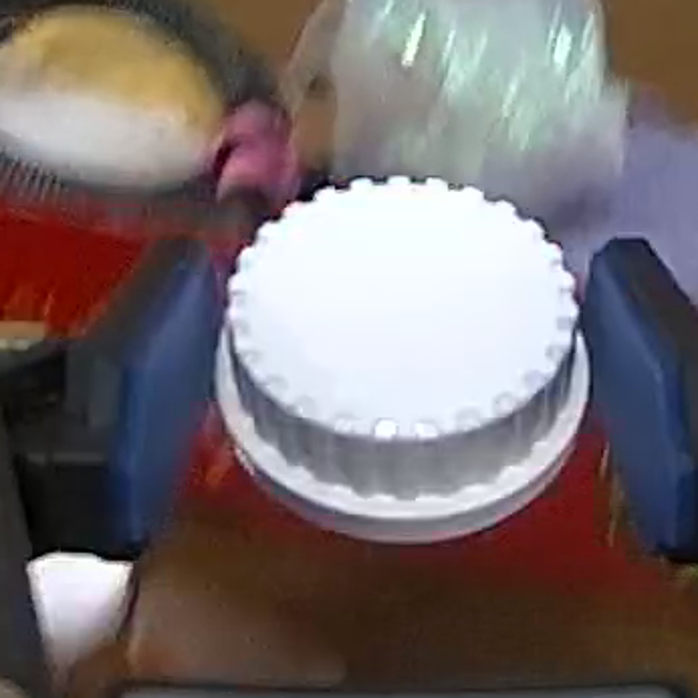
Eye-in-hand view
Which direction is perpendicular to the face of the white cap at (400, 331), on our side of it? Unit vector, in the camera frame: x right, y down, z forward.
(-0.05, -0.61, -0.79)
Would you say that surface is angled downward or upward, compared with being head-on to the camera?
upward
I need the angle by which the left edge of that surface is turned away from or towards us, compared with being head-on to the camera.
2° away from us
